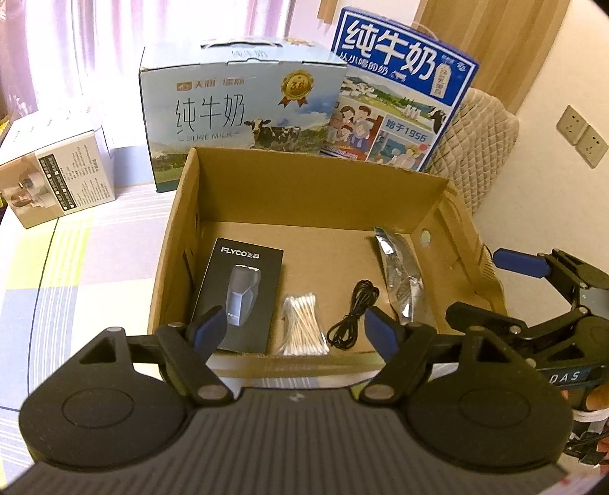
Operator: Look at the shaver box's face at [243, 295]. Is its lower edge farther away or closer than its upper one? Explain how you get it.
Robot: Normal (right, down, forward): (0.21, -0.55, -0.81)
Result: closer
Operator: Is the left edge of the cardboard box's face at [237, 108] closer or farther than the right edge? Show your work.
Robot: Normal (right, down, forward): (0.39, 0.80, -0.45)
Result: closer
